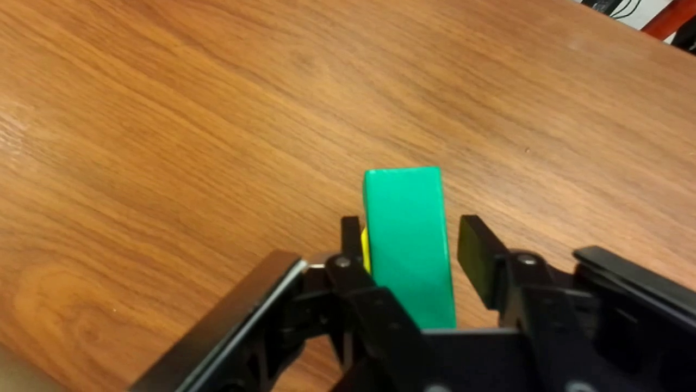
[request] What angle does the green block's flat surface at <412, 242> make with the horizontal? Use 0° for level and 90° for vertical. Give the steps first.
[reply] Normal (right, down, forward): x=-0.04, y=-0.17, z=-0.98
Up: x=0.00, y=-0.18, z=-0.98
Result: 2°
